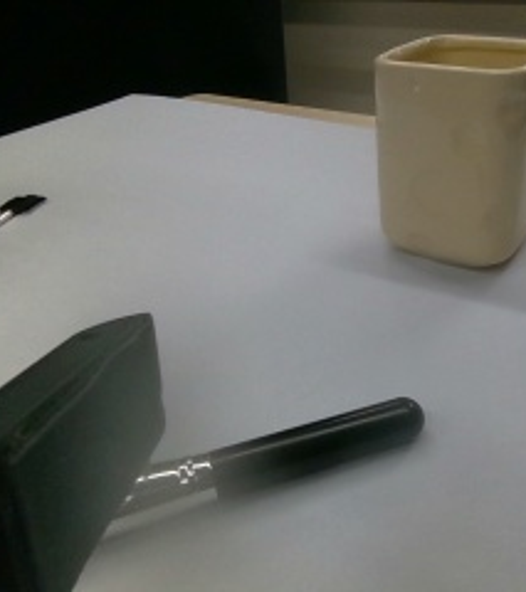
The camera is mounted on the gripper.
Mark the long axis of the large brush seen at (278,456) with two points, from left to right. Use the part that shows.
(112,500) and (424,417)

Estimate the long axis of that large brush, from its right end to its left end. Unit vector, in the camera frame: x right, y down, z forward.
(-0.98, 0.18, -0.09)

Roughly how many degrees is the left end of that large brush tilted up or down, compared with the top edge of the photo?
15° down

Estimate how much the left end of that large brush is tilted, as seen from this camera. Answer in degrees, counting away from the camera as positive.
-3

